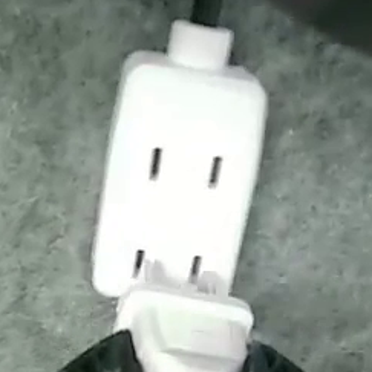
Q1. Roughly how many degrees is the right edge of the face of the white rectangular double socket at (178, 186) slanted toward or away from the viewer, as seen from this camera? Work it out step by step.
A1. Normal (right, down, forward): (0.06, 0.31, -0.95)
Result: 3° away from the viewer

